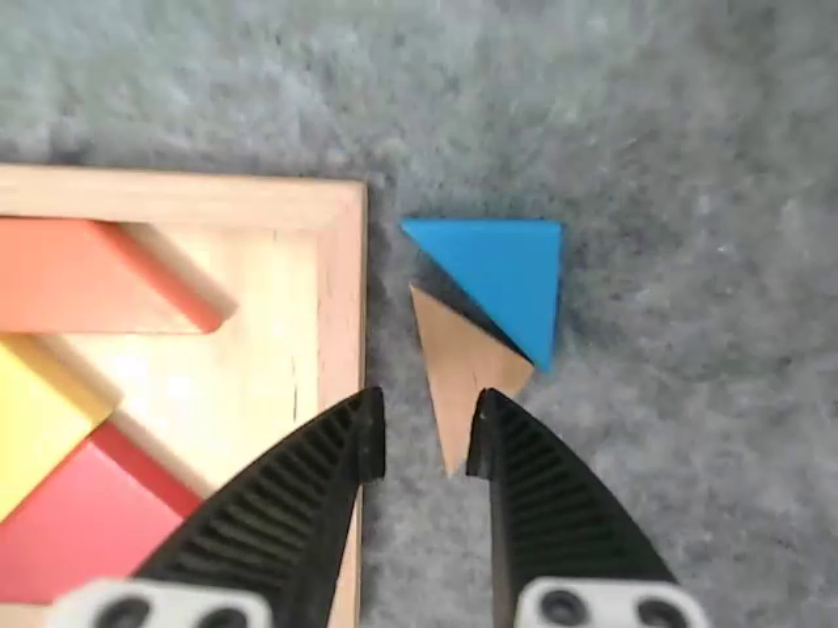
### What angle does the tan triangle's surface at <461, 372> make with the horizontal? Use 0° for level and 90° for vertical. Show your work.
Normal (right, down, forward): (-0.07, 0.27, -0.96)
Up: (-0.04, 0.27, -0.96)
Result: 2°

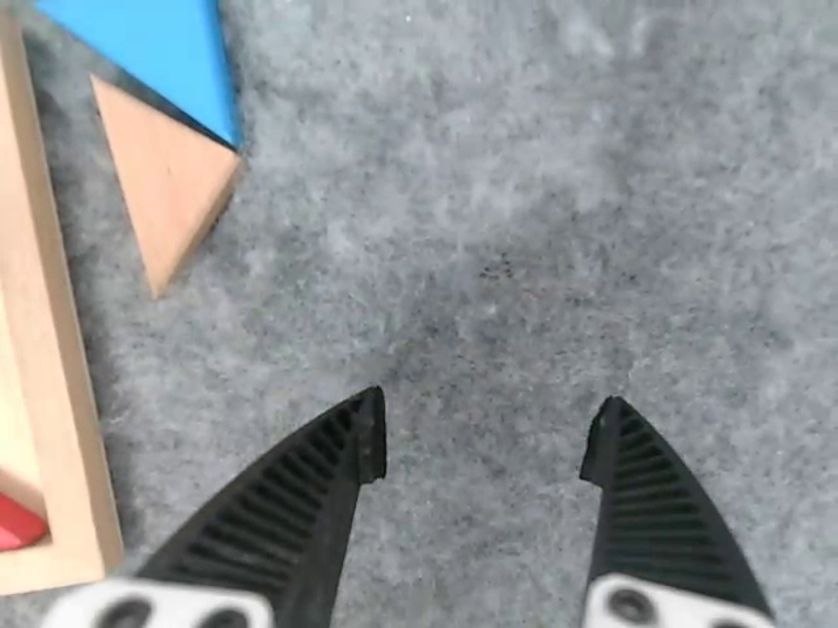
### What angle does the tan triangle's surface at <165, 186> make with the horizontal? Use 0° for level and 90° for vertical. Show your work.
Normal (right, down, forward): (0.03, 0.02, -1.00)
Up: (0.02, 0.08, -1.00)
Result: 4°

